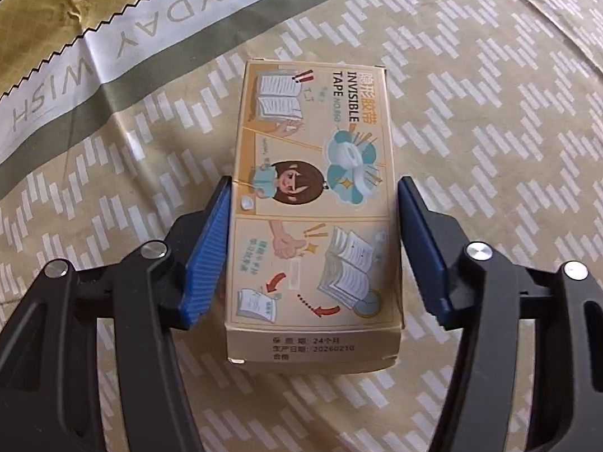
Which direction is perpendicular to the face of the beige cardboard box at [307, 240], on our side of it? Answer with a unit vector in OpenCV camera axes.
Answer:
[0.00, -0.19, -0.98]
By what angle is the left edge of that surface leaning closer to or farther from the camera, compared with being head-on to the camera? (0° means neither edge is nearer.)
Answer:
closer by 1°
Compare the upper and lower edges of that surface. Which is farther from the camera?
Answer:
upper
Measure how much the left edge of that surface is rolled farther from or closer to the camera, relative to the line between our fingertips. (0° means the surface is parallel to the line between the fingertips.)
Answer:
closer by 2°
